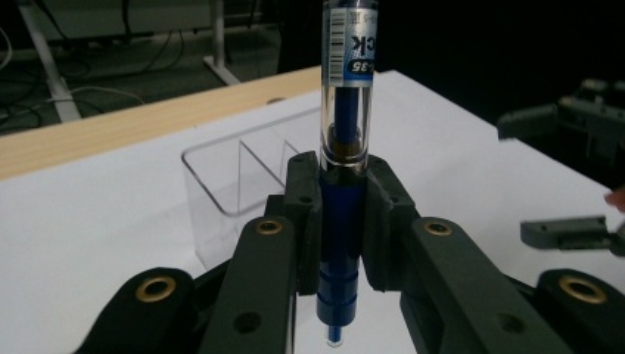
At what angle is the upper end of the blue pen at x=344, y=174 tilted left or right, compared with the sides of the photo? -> 2 degrees right.
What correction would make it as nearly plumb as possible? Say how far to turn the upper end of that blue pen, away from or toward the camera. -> Turn it 30 degrees toward the camera.
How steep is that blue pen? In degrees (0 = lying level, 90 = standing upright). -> 56 degrees.
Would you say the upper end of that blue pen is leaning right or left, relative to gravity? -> Left.
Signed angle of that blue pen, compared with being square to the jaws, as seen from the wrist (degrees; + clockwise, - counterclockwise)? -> 1
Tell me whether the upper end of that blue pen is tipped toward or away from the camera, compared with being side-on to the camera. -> Toward.
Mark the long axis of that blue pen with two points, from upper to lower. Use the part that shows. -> x=351, y=0 and x=336, y=346
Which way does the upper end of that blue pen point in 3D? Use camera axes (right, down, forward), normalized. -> (0.02, -0.98, -0.19)
